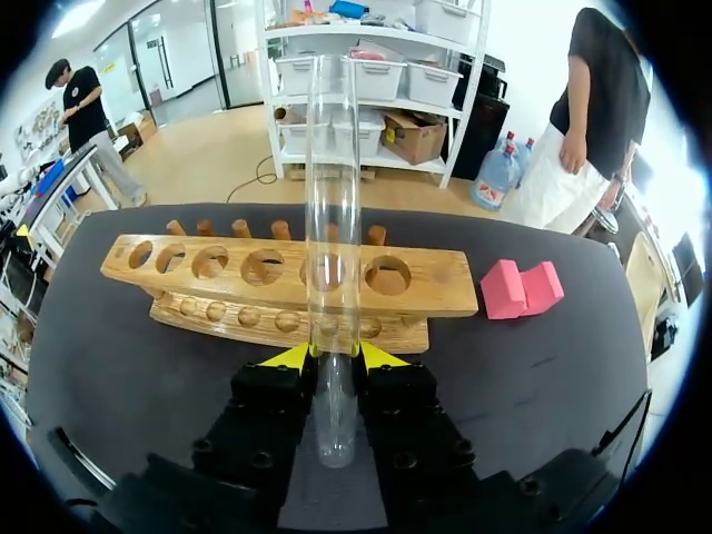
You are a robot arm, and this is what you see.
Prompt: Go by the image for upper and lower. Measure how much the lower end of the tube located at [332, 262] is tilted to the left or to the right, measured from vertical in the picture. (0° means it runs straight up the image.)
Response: 0°

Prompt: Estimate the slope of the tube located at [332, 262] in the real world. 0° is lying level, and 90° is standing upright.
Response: 33°

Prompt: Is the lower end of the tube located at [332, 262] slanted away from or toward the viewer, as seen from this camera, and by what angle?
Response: 0°

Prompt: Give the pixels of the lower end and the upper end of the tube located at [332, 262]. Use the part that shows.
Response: [334, 467] and [335, 56]

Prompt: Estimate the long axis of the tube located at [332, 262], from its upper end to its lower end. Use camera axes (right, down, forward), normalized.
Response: x=0.00, y=1.00, z=0.02

